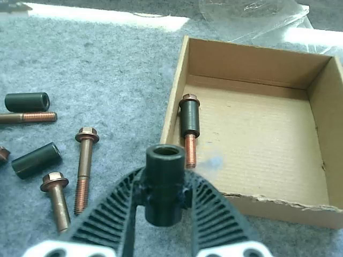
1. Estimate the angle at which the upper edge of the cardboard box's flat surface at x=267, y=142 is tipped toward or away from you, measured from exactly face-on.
away from me by 32°
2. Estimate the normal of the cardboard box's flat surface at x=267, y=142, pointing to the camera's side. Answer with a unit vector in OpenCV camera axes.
(0.02, -0.55, -0.84)
